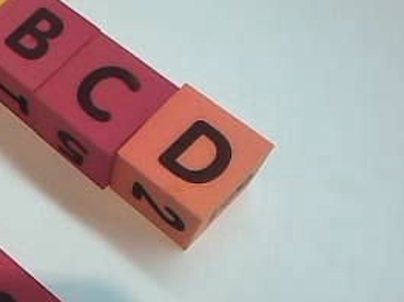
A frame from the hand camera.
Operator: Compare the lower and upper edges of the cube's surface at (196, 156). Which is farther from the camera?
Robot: Upper
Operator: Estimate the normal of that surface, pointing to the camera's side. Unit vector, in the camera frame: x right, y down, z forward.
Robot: x=0.17, y=-0.37, z=-0.91
